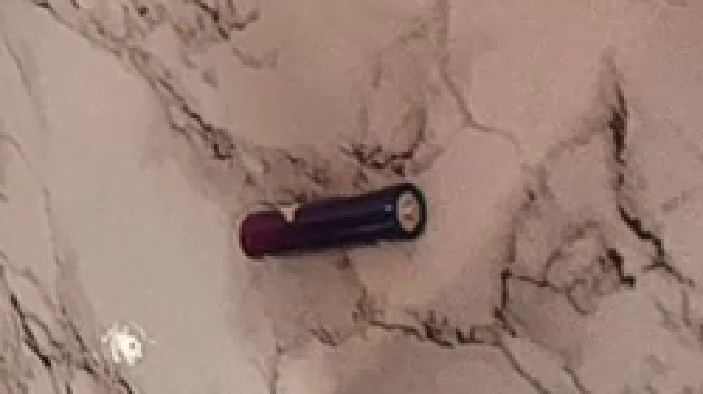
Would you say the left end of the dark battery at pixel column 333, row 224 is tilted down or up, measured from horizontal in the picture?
down
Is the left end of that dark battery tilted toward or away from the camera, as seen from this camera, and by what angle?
37° away
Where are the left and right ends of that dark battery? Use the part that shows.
column 240, row 240 and column 426, row 207
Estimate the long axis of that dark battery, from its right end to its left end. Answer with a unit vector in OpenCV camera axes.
[-0.81, 0.14, 0.57]
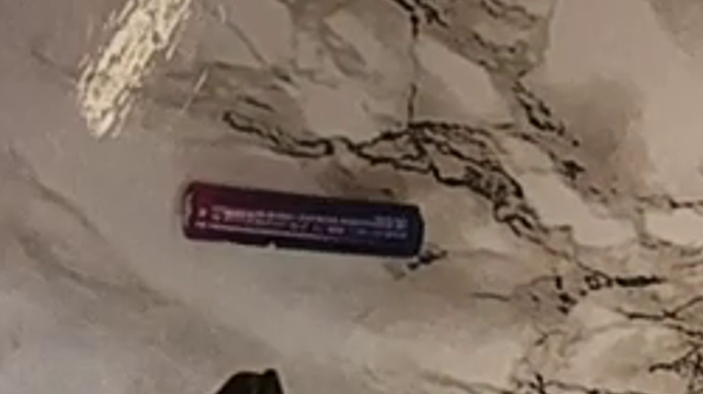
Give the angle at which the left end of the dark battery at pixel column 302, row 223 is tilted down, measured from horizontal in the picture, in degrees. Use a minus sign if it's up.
-6
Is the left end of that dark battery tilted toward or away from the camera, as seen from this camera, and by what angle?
15° toward
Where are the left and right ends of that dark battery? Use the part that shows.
column 180, row 208 and column 424, row 234
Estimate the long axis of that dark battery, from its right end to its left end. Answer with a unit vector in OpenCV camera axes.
[-0.95, -0.09, -0.29]
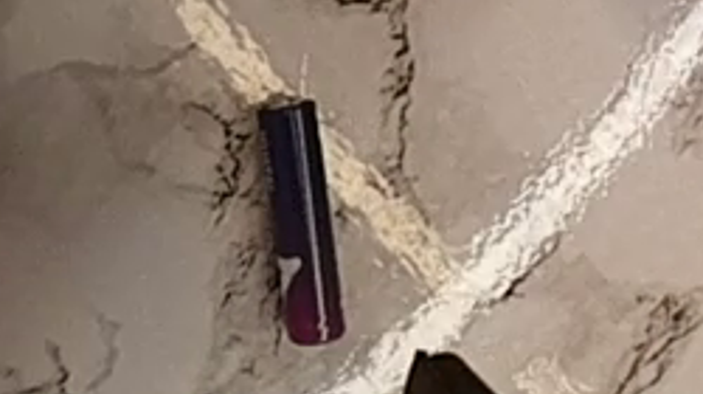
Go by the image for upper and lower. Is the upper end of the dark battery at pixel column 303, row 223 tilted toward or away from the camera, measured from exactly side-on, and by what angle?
11° toward
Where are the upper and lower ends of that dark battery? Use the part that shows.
column 288, row 102 and column 316, row 344
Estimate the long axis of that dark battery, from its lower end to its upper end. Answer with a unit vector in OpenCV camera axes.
[-0.12, -0.98, -0.16]
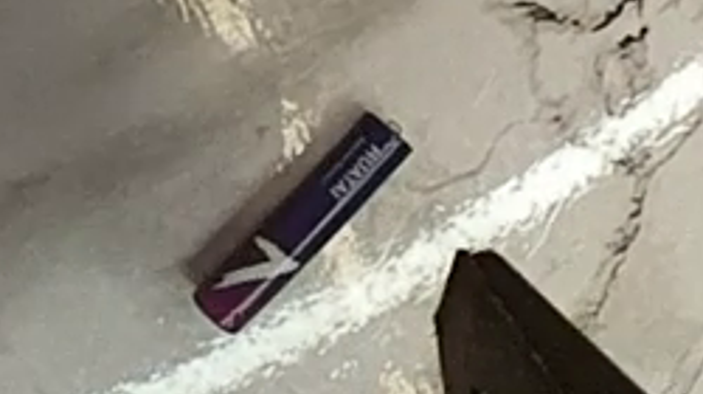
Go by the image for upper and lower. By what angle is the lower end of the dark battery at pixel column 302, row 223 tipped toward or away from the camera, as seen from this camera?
5° away
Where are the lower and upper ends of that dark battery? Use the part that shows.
column 210, row 316 and column 391, row 127
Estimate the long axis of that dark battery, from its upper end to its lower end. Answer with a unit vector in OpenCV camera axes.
[-0.67, 0.74, 0.04]
